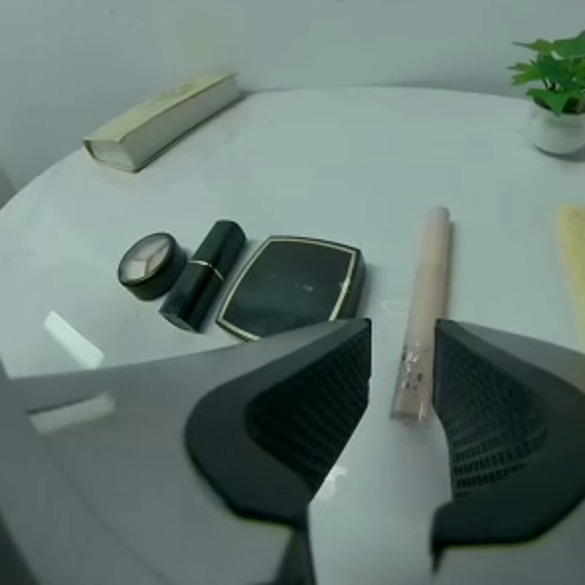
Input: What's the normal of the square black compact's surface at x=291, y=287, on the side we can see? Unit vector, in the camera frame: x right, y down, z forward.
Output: [-0.35, -0.53, -0.77]
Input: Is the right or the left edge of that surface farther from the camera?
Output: left
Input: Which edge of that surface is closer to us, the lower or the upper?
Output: lower
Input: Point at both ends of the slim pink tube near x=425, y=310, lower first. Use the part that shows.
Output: x=406, y=421 and x=440, y=207
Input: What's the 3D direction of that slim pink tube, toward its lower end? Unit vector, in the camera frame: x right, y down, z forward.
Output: [-0.40, 0.82, -0.40]
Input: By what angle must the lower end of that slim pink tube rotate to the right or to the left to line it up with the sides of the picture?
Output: turn it right by 9 degrees
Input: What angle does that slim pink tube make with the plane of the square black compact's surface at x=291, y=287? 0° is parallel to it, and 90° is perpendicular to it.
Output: 1 degree
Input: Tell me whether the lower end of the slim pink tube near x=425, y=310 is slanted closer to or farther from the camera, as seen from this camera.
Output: closer
